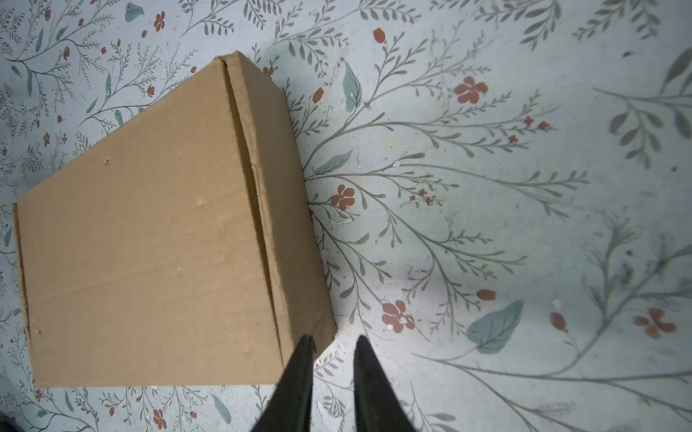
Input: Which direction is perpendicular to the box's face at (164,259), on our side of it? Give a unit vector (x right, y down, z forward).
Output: x=-0.33, y=0.03, z=-0.94
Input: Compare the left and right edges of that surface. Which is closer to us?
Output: The right edge
